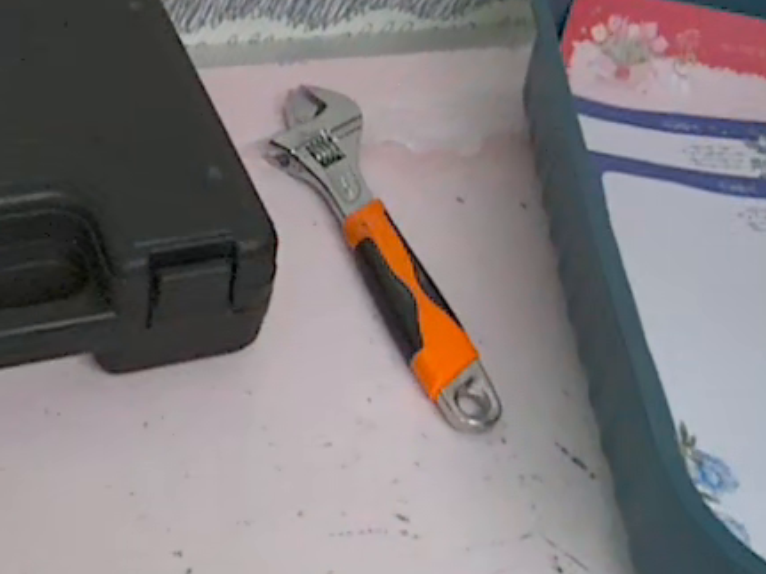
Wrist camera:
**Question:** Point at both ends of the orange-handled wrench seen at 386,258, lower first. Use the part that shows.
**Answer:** 481,432 and 294,89

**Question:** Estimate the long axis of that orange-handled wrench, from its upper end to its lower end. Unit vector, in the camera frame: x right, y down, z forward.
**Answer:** x=0.39, y=0.70, z=-0.59

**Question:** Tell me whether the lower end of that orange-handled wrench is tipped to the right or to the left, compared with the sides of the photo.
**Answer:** Right

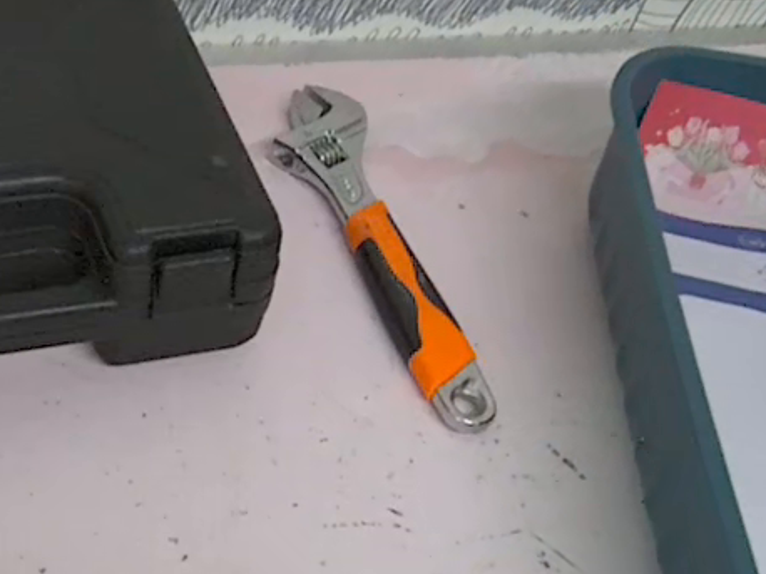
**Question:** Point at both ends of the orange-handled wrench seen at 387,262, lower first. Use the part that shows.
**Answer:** 477,431 and 295,91

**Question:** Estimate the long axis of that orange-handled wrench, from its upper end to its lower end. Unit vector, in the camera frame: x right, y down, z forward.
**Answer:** x=0.39, y=0.70, z=-0.60

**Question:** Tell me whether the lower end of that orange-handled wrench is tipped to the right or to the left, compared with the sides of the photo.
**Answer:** Right

